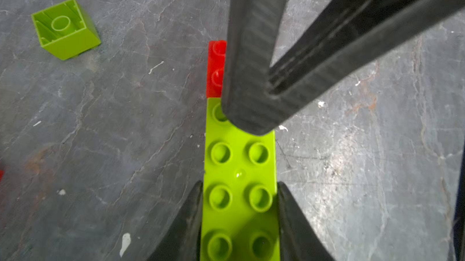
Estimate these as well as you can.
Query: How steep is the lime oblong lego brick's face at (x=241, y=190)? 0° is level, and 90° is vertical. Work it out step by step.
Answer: Normal (right, down, forward): x=0.01, y=-0.12, z=-0.99
Up: x=0.02, y=-0.16, z=-0.99
Result: 3°.
